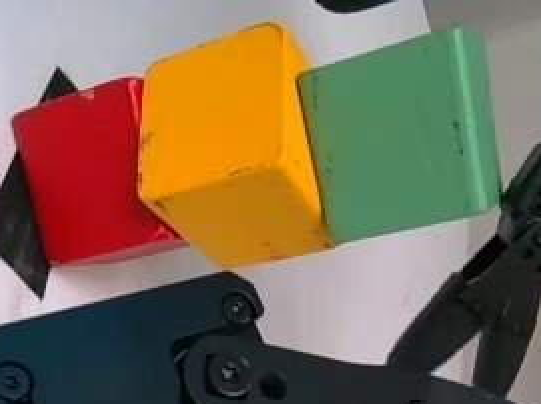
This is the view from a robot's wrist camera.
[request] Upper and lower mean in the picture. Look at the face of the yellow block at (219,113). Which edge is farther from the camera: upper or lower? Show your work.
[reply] Normal (right, down, forward): (-0.40, -0.46, -0.79)
Result: upper
